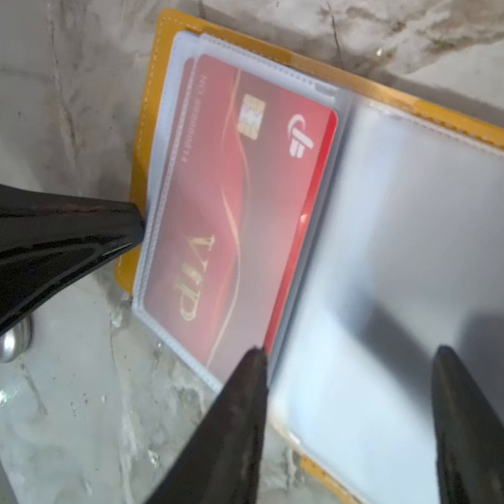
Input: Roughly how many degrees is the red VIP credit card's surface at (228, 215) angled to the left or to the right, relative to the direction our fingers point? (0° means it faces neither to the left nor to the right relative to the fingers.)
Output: to the left by 33°
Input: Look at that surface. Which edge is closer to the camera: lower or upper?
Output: the upper edge
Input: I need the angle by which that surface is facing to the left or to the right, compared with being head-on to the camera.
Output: to the left by 46°
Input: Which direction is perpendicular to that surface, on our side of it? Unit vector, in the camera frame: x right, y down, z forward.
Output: x=-0.67, y=0.21, z=-0.71
